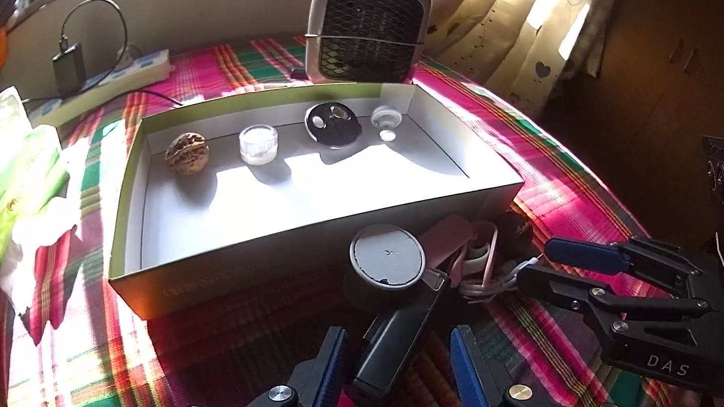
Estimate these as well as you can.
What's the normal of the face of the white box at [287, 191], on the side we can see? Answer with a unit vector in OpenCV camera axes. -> (0.16, -0.71, -0.69)
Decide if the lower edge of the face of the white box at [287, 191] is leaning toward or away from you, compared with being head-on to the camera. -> toward
